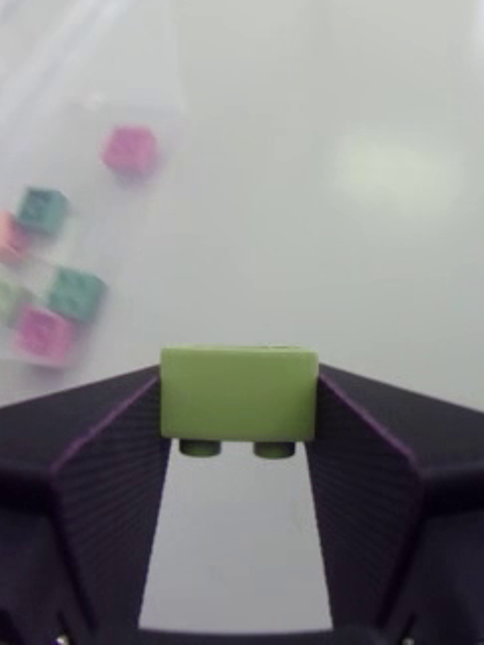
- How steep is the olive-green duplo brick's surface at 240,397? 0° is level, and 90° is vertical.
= 21 degrees
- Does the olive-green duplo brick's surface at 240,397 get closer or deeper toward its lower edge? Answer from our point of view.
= Deeper
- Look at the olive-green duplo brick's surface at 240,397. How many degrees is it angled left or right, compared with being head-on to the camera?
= 2 degrees left
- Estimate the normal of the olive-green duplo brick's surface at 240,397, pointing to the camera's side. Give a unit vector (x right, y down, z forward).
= x=-0.03, y=0.08, z=-1.00
